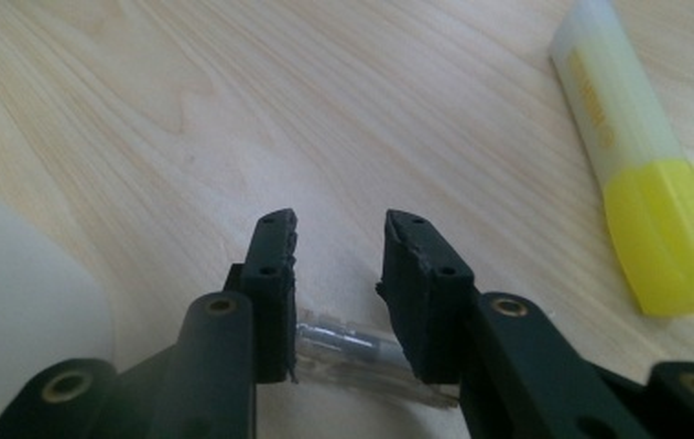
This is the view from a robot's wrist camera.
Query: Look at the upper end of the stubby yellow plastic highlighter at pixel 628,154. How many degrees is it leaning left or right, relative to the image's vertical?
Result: Left by 18°.
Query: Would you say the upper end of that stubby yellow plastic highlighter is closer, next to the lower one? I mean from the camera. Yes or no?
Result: No.
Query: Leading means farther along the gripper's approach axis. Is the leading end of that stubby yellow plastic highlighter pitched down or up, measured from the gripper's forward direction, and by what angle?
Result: Up by 43°.
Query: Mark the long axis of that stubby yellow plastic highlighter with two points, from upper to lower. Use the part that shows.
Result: 578,2 and 682,315
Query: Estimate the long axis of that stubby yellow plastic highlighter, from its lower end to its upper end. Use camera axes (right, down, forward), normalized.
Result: [0.08, -0.87, 0.49]
